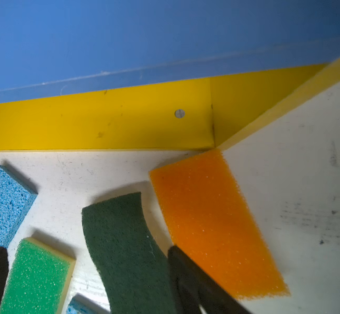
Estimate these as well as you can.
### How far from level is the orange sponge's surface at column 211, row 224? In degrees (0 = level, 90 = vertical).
1°

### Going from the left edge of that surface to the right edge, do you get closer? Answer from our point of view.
no

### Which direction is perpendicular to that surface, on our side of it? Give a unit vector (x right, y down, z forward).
x=0.08, y=-0.18, z=-0.98

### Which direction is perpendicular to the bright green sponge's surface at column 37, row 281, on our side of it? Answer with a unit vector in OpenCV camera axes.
x=0.11, y=-0.19, z=-0.97

